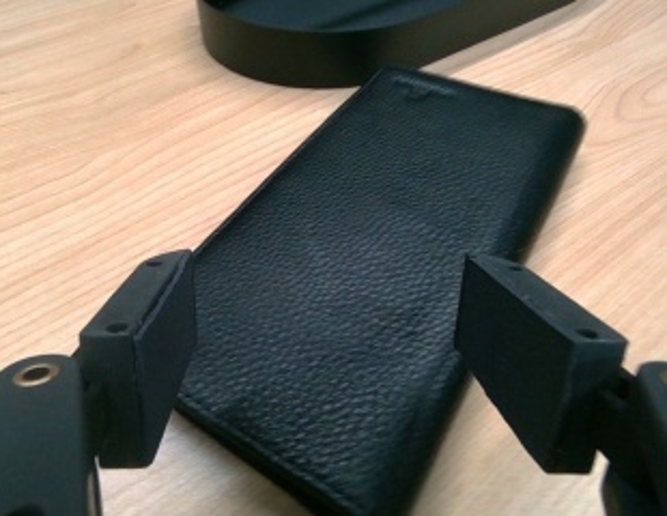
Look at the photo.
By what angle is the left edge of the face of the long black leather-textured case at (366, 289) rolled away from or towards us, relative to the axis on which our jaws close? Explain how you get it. Normal (right, down, forward): [0.04, -0.64, -0.77]
Line between the fingertips: [0.99, 0.00, 0.11]
Result: 3° away
